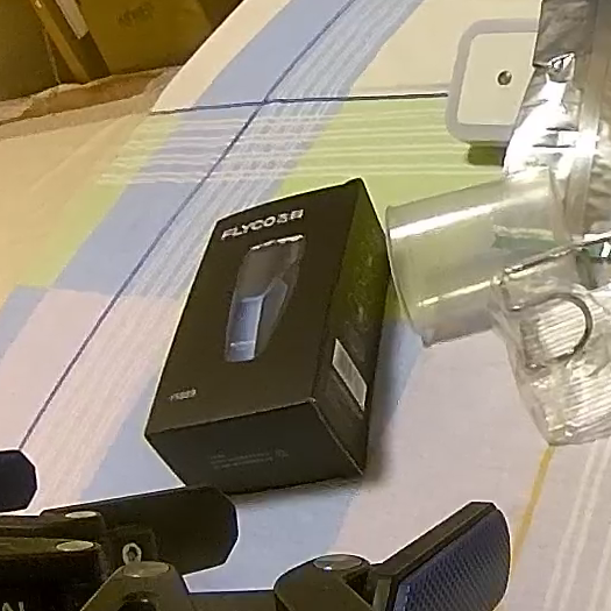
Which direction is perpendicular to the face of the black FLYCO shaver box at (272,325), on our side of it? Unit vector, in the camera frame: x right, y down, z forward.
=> (-0.43, -0.68, -0.59)
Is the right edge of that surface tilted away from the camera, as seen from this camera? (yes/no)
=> No.
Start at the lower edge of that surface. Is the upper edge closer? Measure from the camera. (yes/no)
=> No.
